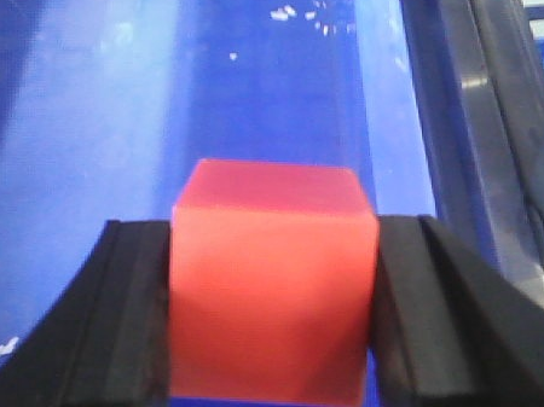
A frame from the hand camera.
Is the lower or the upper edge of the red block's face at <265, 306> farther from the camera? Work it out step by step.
Normal (right, down, forward): x=0.01, y=0.31, z=-0.95
Result: Lower
